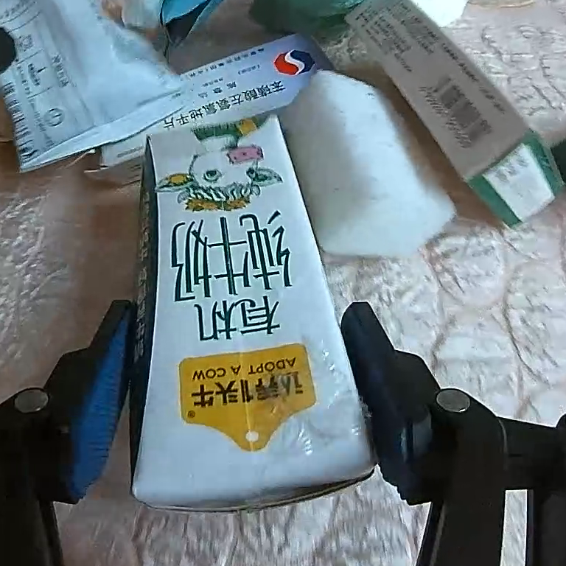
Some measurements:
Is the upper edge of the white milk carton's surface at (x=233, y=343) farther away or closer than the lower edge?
Farther away
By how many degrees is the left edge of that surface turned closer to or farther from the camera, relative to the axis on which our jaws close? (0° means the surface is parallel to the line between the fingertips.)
Farther from the camera by 7°
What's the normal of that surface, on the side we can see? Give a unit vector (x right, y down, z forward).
x=-0.04, y=-0.58, z=-0.81
